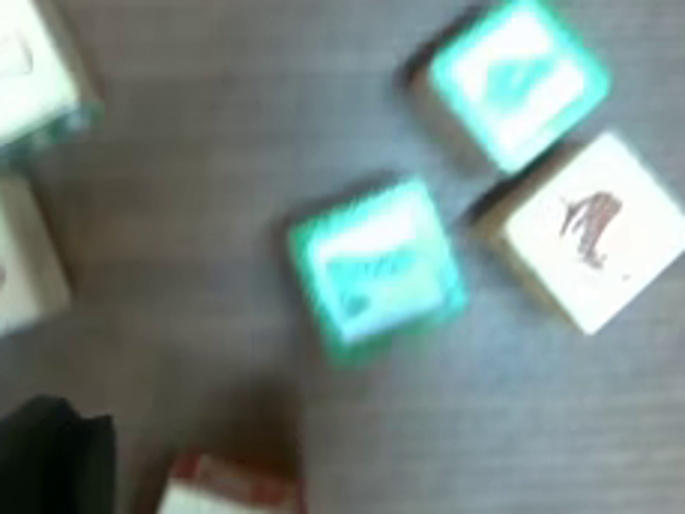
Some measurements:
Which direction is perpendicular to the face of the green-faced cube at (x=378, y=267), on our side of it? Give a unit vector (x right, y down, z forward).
(0.01, 0.06, -1.00)
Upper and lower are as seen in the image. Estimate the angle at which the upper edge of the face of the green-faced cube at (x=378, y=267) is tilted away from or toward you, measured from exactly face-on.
4 deg toward
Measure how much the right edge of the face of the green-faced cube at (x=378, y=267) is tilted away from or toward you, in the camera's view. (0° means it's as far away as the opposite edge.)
3 deg away
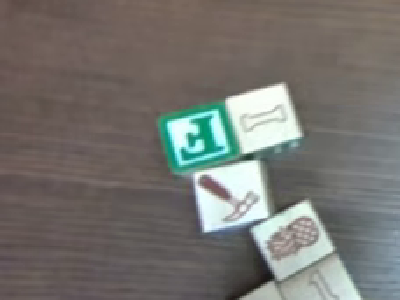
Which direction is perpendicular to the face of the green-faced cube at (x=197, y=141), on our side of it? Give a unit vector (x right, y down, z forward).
(-0.19, -0.13, -0.97)
